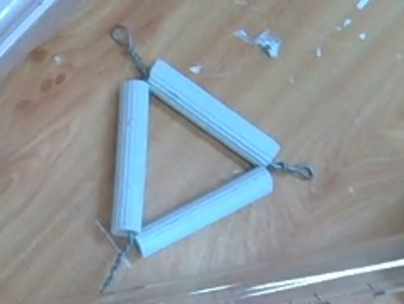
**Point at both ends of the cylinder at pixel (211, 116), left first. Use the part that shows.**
(149, 71) and (273, 161)

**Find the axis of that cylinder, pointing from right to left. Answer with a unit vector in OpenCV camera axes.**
[-0.81, -0.58, -0.11]

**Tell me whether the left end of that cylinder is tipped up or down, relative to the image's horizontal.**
Up

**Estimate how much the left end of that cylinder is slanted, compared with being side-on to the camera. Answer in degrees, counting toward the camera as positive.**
5

